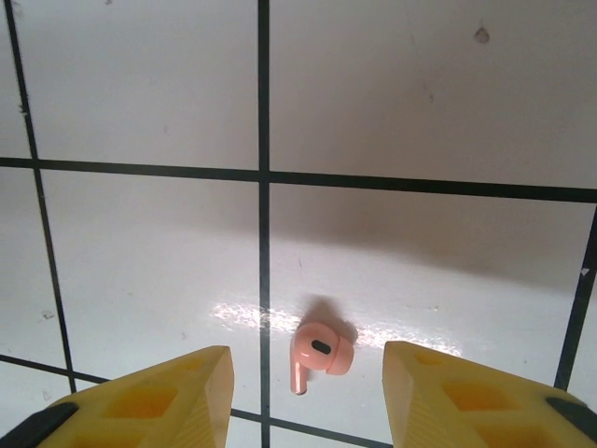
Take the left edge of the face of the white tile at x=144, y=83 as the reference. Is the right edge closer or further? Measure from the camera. closer
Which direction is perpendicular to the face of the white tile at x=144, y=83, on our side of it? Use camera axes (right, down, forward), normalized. (-0.26, 0.24, -0.93)
